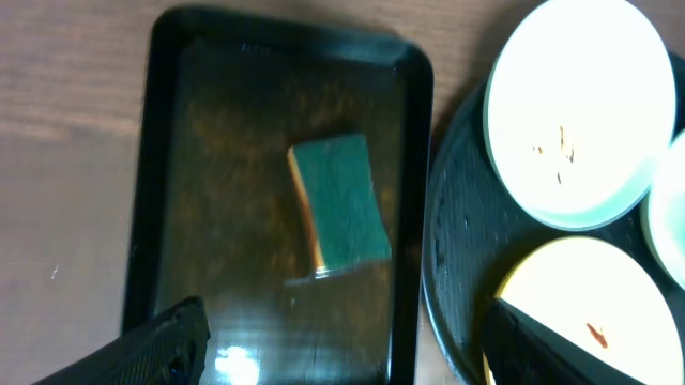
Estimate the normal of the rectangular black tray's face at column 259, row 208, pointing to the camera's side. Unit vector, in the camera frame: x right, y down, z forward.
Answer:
[0.19, -0.04, -0.98]
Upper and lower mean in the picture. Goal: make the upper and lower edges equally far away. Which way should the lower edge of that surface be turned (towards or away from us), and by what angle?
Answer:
0 degrees
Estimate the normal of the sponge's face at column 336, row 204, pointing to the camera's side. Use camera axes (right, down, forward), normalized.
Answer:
[0.18, -0.06, -0.98]
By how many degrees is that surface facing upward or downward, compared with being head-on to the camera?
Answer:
upward by 2 degrees
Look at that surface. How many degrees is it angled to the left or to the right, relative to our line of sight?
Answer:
to the right by 10 degrees
